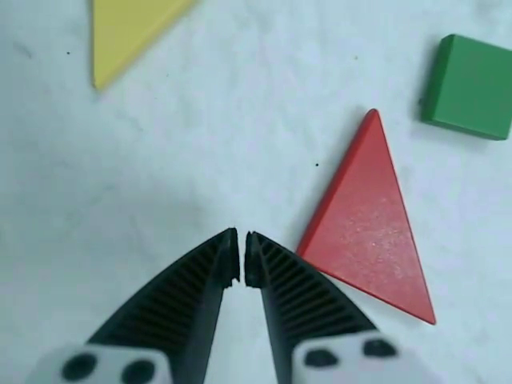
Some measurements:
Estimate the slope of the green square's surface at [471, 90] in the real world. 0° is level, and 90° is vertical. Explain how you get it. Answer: Normal (right, down, forward): [0.00, 0.08, -1.00]
Up: [0.01, 0.10, -1.00]
Result: 1 degree
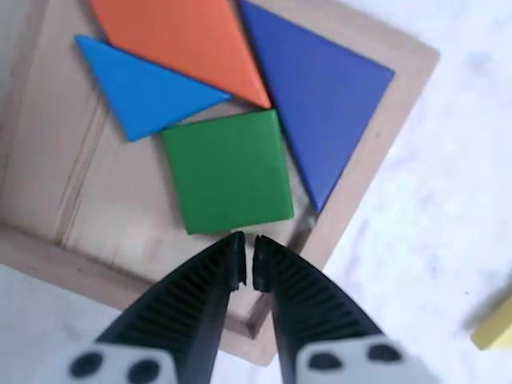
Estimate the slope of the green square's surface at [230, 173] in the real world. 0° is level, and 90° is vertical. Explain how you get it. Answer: Normal (right, down, forward): [-0.06, 0.30, -0.95]
Up: [-0.05, 0.31, -0.95]
Result: 1 degree
